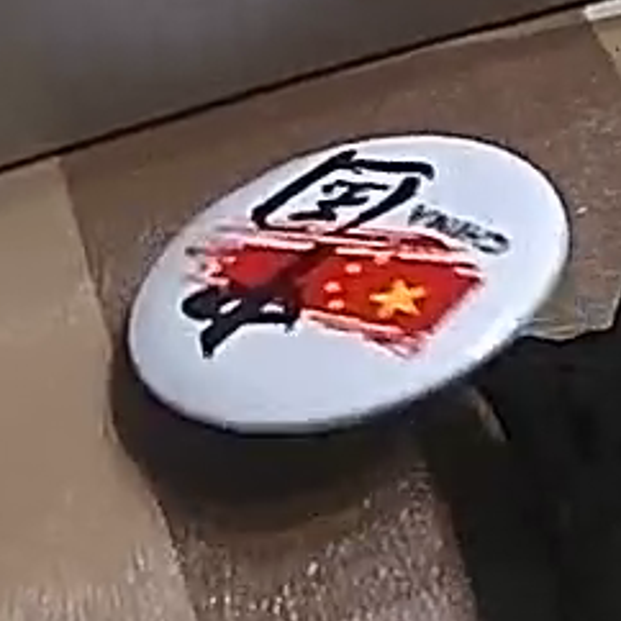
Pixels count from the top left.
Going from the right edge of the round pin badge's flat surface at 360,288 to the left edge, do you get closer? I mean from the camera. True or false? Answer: False
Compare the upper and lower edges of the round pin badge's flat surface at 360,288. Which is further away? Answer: Upper
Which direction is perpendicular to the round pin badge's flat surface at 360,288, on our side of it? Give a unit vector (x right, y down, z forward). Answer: [-0.22, -0.65, -0.73]
